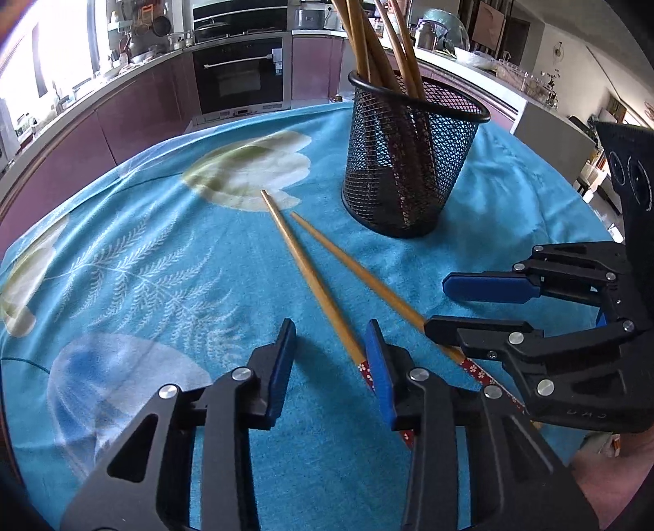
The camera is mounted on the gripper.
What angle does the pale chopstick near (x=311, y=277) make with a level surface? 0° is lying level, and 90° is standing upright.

1°.

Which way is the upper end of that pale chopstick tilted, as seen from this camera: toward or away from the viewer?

Away from the viewer.

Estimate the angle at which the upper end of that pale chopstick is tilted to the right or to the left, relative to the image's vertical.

To the left by 30°.

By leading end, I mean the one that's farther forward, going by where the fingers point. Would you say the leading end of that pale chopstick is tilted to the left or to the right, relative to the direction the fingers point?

To the left.

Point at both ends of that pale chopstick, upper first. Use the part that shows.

(x=262, y=190) and (x=363, y=363)

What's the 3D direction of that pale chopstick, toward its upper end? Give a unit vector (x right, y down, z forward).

[-0.47, -0.74, 0.49]

